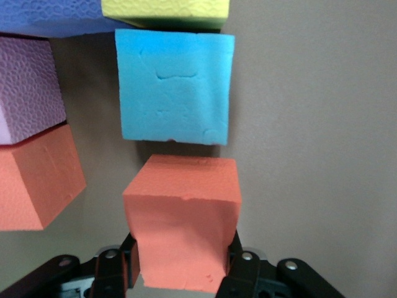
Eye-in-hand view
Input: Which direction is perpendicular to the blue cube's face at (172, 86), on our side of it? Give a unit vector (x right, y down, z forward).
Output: x=-0.06, y=0.36, z=-0.93
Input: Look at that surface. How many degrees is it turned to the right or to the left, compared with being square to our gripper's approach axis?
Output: 3° to the left.
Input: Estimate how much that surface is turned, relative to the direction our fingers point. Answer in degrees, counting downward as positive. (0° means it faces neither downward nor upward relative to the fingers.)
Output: 17
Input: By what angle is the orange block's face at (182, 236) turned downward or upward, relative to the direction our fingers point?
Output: 17° downward.
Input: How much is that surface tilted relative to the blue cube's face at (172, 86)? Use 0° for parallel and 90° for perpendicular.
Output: 2°.
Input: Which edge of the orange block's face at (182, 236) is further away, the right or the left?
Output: The left edge.
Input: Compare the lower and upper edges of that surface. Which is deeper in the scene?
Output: The lower edge.
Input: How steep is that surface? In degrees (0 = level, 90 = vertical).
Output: 2°.
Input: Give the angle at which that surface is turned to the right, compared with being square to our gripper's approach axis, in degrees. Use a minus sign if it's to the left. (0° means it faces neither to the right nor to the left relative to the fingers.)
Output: -5
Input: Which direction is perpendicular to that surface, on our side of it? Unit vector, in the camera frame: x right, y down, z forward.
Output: x=-0.09, y=0.36, z=-0.93
